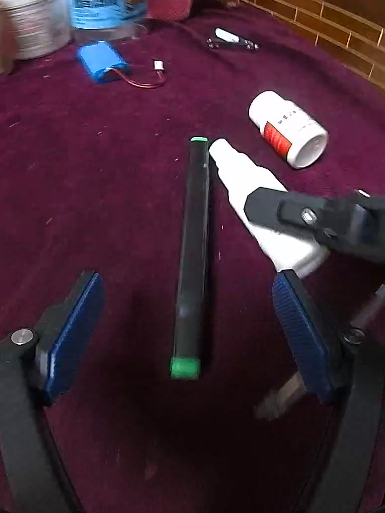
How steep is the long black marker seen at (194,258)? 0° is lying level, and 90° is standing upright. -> 2°
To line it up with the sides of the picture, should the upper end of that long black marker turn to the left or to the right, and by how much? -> turn it 4° to the left
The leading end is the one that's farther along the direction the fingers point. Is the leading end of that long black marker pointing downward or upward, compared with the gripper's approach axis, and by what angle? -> 34° upward
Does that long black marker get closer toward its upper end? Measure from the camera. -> no
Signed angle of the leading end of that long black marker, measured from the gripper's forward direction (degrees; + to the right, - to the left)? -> 5
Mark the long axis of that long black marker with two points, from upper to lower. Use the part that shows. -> (200,136) and (186,379)
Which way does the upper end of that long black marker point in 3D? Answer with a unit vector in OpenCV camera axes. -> x=0.05, y=-0.87, z=0.49
